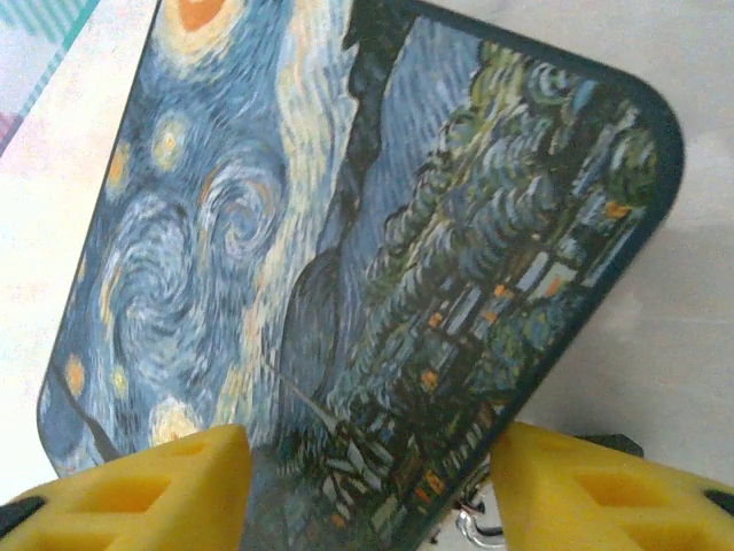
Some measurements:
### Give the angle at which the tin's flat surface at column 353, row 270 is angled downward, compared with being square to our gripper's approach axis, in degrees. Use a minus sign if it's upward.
-24

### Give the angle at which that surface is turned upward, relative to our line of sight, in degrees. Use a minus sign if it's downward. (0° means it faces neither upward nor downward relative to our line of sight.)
-2

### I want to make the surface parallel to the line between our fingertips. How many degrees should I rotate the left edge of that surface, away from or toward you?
turn it 31 degrees toward me

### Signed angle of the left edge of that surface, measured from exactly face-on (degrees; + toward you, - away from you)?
-33

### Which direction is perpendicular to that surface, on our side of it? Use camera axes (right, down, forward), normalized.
x=-0.52, y=0.03, z=-0.85

